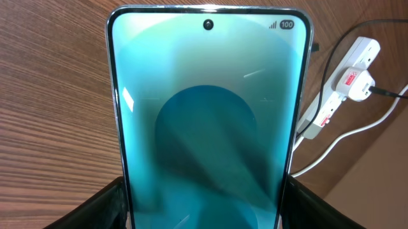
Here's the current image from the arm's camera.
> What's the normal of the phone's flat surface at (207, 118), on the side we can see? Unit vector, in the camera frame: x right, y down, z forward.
[-0.02, 0.32, -0.95]
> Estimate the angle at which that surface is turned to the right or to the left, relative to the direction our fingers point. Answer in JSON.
{"direction": "left", "degrees": 1}
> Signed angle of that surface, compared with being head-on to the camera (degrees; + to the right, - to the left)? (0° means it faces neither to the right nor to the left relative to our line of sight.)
0
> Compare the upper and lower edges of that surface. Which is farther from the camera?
Lower.
